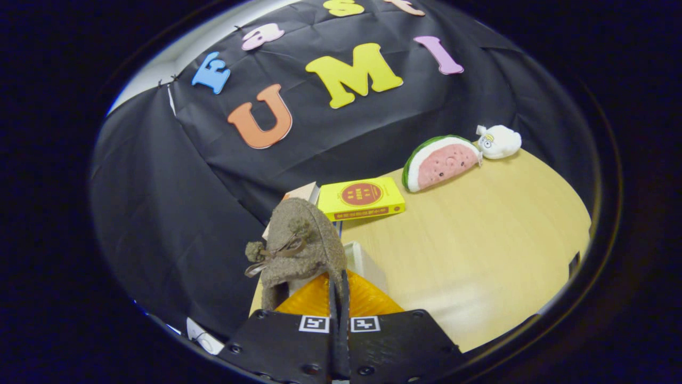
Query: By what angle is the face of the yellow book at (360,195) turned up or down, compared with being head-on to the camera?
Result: Up by 51 degrees.
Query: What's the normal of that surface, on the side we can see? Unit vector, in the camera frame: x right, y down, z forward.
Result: (-0.14, -0.79, -0.60)
